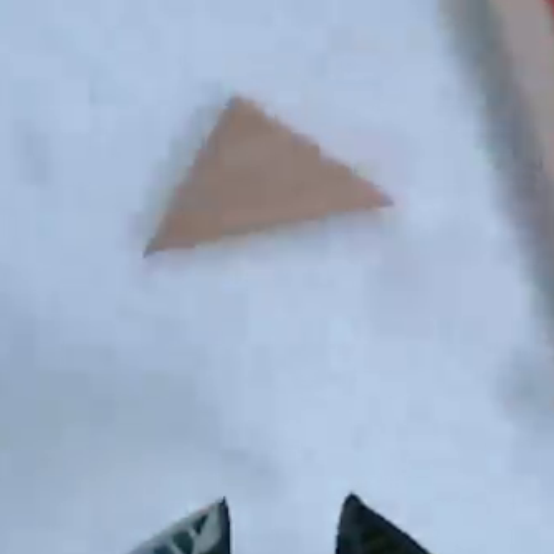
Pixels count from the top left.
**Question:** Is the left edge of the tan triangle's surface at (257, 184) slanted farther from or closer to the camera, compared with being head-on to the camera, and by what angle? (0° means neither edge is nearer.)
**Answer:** 7° farther.

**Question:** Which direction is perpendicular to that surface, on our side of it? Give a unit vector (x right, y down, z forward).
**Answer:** [-0.09, 0.11, -0.99]

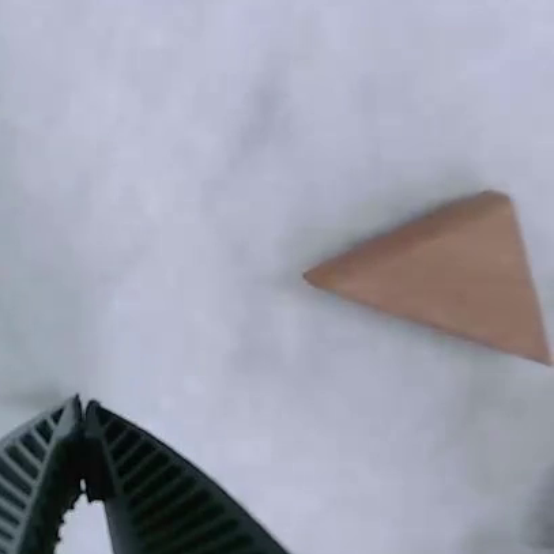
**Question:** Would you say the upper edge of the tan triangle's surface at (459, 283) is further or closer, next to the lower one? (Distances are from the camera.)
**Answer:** Closer.

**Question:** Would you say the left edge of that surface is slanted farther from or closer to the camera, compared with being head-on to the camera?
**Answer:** Closer.

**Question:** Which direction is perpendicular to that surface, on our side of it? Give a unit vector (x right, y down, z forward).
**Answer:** [0.21, 0.32, -0.92]

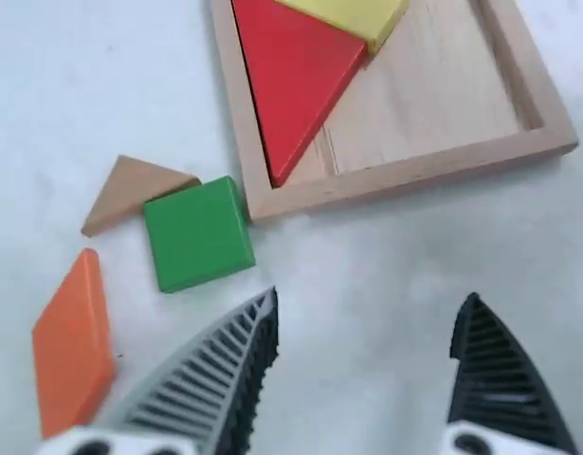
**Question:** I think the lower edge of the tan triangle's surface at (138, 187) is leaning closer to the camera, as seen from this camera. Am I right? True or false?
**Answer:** True.

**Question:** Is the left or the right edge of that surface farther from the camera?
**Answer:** Left.

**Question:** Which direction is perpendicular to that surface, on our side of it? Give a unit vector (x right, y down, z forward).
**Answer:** [-0.16, -0.38, -0.91]

